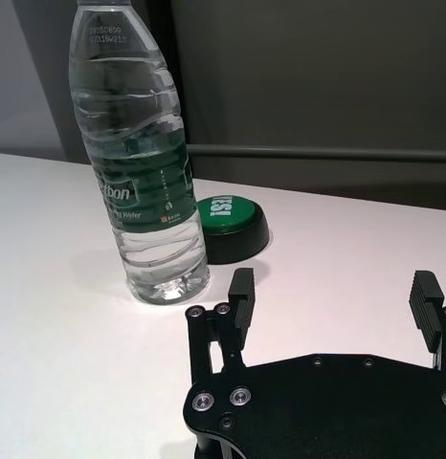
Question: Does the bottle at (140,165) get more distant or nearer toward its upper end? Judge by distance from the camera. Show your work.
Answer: Ends: upper (102,0); lower (172,303)
Axis, lower to upper (right, down, forward): x=-0.12, y=-0.88, z=-0.46
Result: nearer

